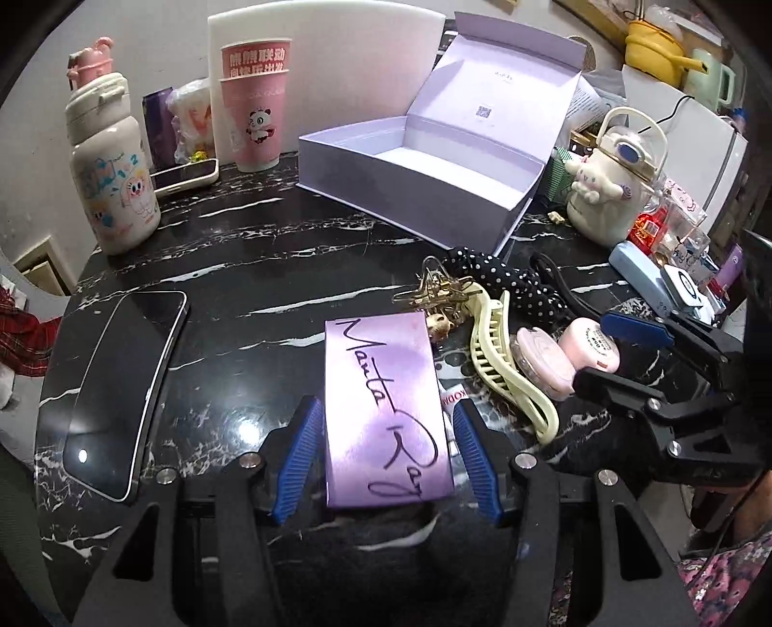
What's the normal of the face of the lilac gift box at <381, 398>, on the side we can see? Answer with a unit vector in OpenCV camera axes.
x=-0.03, y=-0.60, z=-0.80
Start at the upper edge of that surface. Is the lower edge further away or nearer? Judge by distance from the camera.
nearer
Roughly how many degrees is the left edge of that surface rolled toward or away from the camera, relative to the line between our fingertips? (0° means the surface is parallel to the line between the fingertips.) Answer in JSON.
{"direction": "away", "degrees": 3}
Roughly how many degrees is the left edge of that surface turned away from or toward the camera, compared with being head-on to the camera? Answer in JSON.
{"direction": "away", "degrees": 3}
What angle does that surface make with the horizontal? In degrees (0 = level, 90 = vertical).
9 degrees
